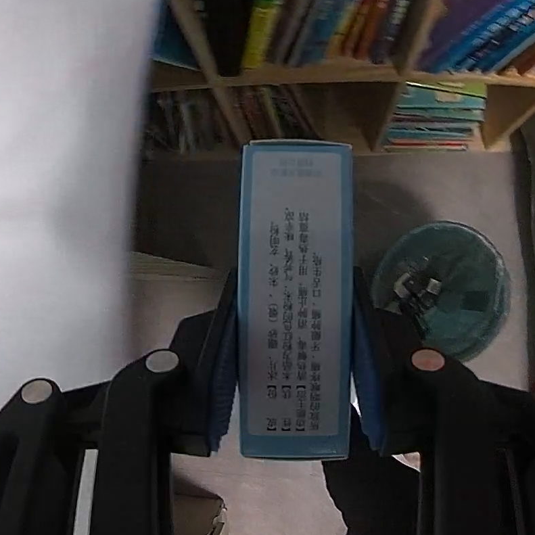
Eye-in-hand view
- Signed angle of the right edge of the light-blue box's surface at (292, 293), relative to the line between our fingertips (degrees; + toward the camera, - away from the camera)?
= -1
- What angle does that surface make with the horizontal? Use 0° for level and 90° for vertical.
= 2°
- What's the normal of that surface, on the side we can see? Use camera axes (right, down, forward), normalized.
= [-0.04, -0.05, -1.00]
